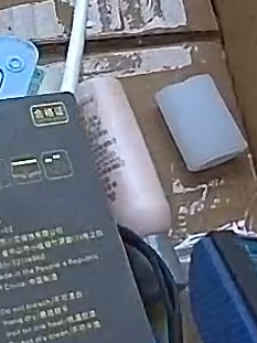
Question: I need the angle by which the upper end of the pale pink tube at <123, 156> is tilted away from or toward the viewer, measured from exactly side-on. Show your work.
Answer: Ends: upper <93, 75>; lower <153, 237>
Axis, lower to upper (right, down, forward): (-0.33, -0.87, 0.36)
Result: Away from the viewer by 23°.

